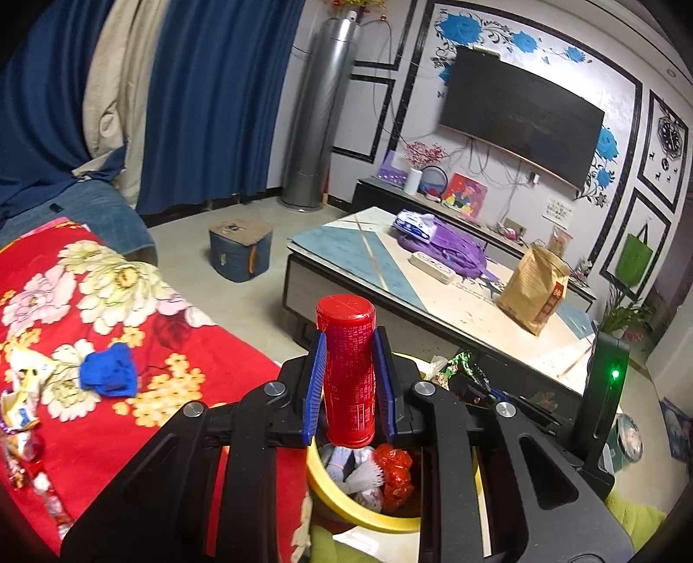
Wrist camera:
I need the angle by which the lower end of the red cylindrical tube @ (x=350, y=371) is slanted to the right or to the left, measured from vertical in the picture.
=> right by 3 degrees
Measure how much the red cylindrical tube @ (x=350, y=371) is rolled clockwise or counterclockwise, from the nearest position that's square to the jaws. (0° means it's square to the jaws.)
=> CCW by 3 degrees
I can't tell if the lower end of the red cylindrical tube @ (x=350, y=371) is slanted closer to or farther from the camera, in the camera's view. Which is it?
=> farther
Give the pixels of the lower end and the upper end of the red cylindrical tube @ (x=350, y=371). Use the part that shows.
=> (x=354, y=448) and (x=346, y=294)
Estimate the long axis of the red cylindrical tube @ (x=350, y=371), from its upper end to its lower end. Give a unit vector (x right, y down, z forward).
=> [0.05, 0.97, 0.25]
